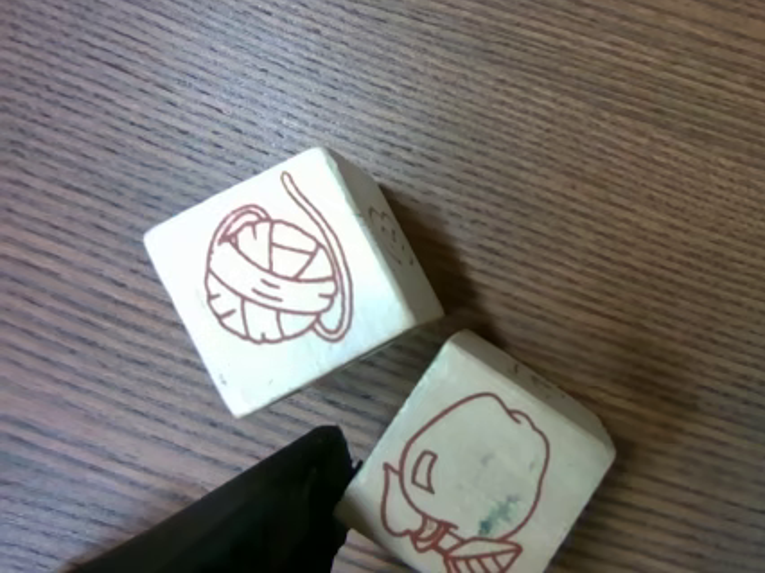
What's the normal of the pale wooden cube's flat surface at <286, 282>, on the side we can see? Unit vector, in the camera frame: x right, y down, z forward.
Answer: x=-0.26, y=0.00, z=-0.97
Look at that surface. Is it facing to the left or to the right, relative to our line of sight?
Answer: left
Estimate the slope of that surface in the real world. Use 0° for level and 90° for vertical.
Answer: 1 deg
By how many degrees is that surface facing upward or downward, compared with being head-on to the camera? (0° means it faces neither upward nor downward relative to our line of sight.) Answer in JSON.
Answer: {"direction": "up", "degrees": 1}
